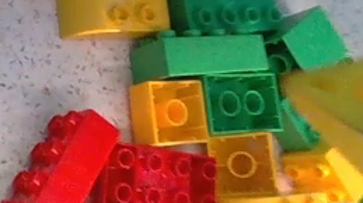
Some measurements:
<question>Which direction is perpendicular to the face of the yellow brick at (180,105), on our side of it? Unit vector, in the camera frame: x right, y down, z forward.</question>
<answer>x=0.41, y=-0.10, z=-0.91</answer>
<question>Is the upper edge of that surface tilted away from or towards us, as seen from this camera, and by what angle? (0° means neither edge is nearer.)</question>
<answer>away from us by 6 degrees</answer>
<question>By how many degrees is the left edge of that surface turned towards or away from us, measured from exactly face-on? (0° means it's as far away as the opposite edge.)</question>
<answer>towards us by 24 degrees</answer>
